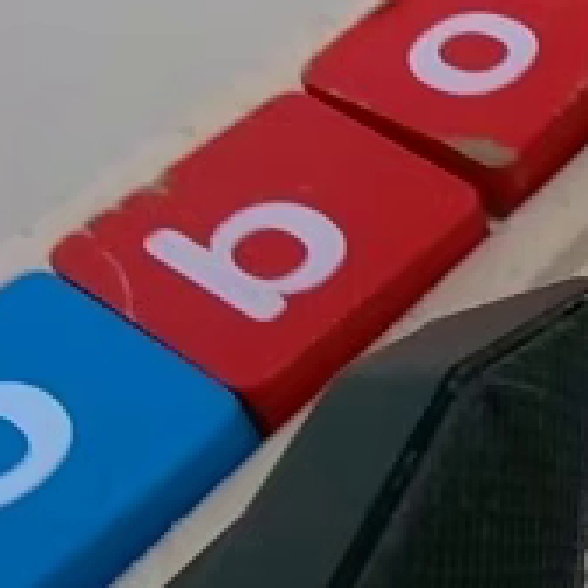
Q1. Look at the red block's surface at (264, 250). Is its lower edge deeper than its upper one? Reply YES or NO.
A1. NO

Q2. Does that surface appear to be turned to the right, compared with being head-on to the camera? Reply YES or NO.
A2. NO

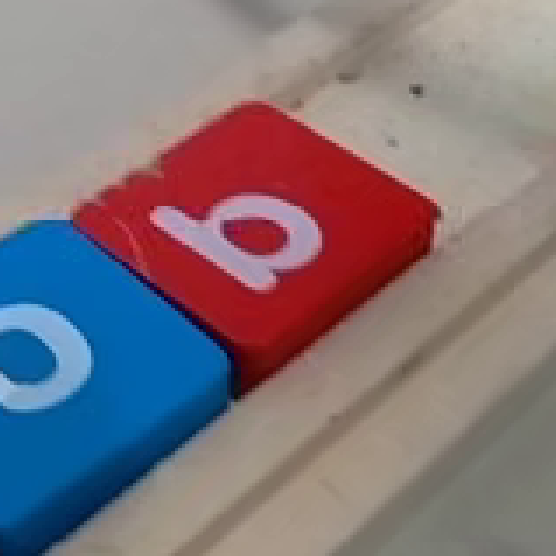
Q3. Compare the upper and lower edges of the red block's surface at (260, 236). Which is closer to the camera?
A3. lower

